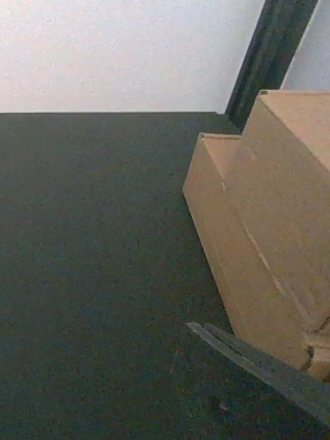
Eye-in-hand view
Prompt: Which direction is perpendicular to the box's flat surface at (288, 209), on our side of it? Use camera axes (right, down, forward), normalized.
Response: x=-0.96, y=-0.04, z=-0.29

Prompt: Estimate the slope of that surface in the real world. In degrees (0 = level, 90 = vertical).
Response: 89 deg

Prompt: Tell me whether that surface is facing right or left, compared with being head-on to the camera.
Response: Left

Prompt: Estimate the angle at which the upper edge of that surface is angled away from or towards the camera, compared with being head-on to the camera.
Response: Away by 5 deg

